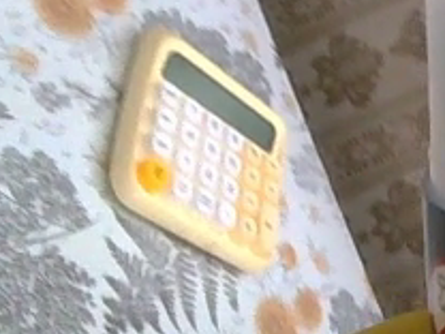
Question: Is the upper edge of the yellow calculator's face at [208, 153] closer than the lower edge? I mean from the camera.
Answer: No.

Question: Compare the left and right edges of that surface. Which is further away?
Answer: Right.

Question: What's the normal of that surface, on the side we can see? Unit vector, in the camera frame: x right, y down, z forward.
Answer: (0.74, -0.35, -0.57)

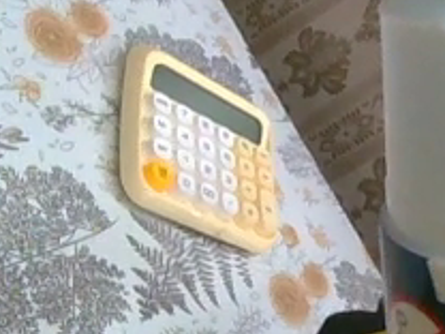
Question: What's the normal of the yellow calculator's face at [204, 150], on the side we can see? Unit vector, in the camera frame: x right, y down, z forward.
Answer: (0.69, -0.46, -0.56)

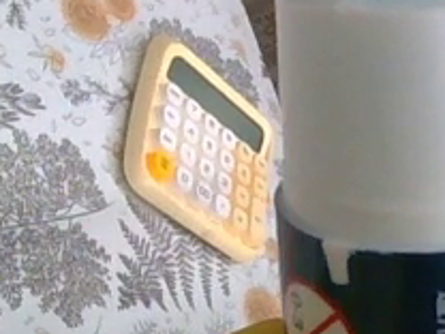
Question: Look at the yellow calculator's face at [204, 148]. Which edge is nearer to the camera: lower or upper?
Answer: Lower.

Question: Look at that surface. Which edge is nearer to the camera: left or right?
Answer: Left.

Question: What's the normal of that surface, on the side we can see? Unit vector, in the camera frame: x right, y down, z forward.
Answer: (0.77, -0.34, -0.54)

